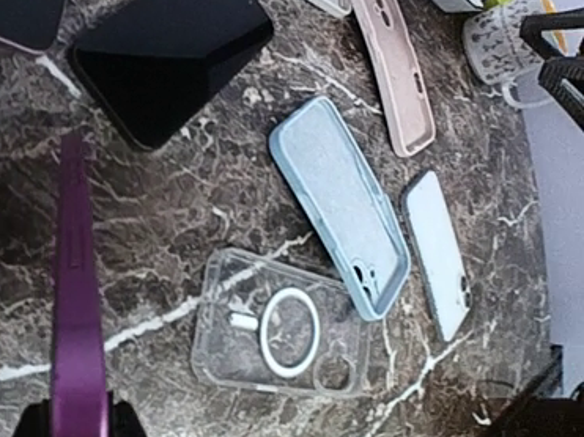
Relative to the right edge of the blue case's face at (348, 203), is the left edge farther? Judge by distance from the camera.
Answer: nope
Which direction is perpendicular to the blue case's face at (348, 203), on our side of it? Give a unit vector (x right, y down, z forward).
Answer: [0.73, -0.18, -0.66]
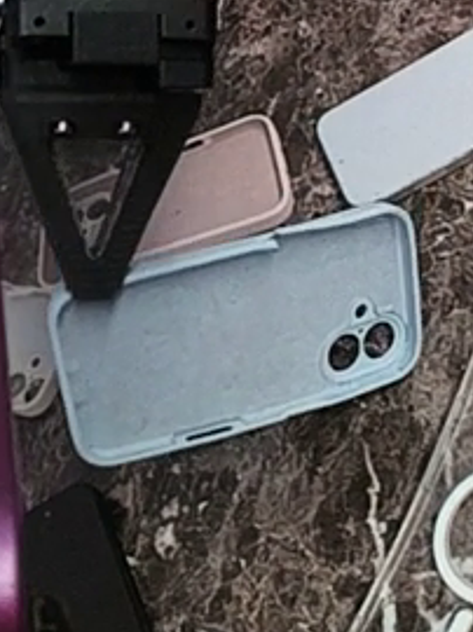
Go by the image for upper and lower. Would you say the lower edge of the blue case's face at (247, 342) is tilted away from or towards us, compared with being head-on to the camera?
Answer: away from us
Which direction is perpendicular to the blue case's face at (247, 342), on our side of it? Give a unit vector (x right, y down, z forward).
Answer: [0.30, 0.28, -0.91]
